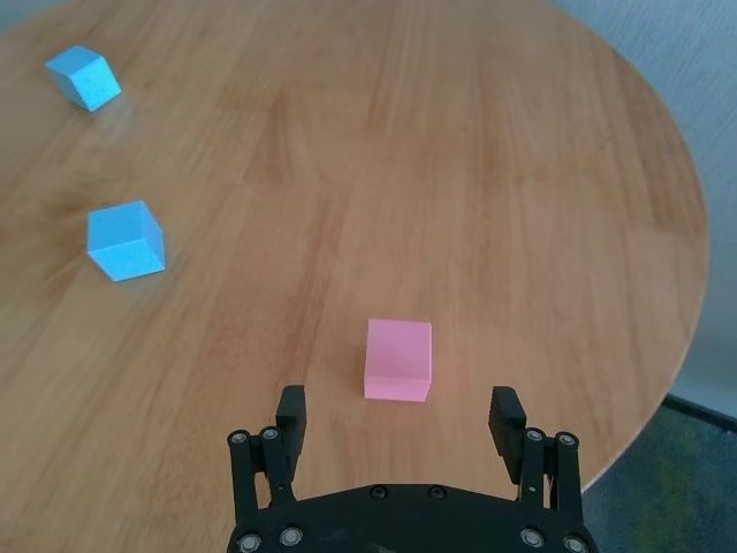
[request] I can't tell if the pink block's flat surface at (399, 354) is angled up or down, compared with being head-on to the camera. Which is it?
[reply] Up.
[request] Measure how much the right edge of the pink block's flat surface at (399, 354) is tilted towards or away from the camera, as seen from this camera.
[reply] Away by 4 deg.
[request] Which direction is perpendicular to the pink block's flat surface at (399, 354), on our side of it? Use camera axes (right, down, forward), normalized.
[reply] x=0.00, y=-0.53, z=-0.85
